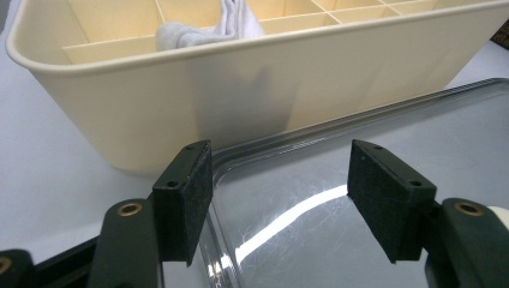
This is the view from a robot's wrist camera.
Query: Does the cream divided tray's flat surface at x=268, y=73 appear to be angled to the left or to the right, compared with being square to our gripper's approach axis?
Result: To the right
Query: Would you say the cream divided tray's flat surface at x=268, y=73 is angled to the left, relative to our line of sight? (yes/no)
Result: No
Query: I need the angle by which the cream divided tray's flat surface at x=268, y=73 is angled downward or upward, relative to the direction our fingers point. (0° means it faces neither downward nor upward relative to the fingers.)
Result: Downward by 38 degrees
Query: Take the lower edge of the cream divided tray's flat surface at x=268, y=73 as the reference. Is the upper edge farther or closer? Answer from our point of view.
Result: Closer
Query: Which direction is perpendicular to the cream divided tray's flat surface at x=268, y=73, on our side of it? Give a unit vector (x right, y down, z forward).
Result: [0.37, 0.77, -0.52]
